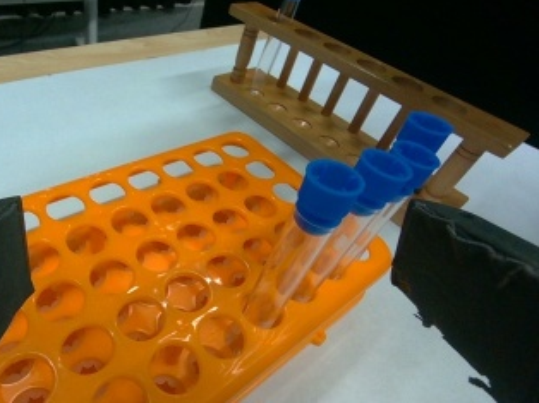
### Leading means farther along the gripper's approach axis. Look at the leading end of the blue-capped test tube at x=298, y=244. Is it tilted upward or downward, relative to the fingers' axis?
Downward.

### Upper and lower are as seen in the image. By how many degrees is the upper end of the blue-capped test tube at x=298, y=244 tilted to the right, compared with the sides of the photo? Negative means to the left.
30

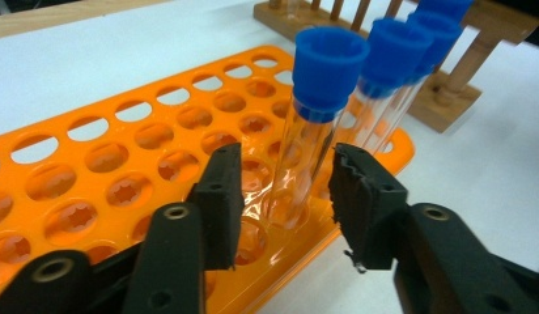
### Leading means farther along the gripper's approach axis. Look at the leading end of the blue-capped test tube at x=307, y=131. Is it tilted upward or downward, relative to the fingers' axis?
Downward.

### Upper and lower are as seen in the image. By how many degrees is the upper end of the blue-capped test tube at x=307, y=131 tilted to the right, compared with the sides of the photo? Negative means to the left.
17

